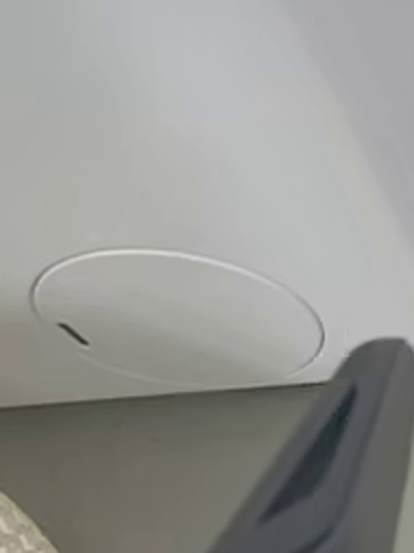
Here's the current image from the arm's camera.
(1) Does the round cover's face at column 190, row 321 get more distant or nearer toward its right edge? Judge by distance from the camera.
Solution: Nearer.
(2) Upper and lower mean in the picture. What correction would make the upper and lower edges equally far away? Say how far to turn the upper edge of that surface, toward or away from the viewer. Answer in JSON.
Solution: {"turn": "away", "degrees": 63}
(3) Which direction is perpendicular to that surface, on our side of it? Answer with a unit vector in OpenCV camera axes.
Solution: (-0.17, 0.86, -0.48)
